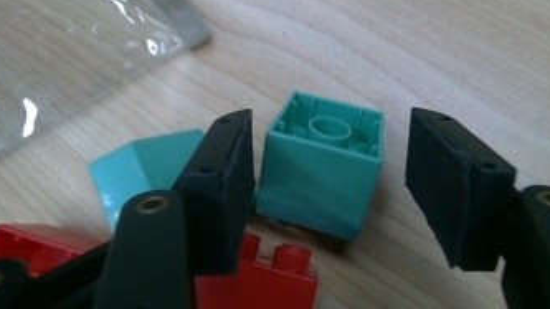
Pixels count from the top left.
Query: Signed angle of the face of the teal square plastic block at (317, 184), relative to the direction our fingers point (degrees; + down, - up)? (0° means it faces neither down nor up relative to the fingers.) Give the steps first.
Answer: Normal (right, down, forward): (-0.20, 0.41, -0.89)
Fingers: (0.06, -0.42, 0.91)
Result: 0
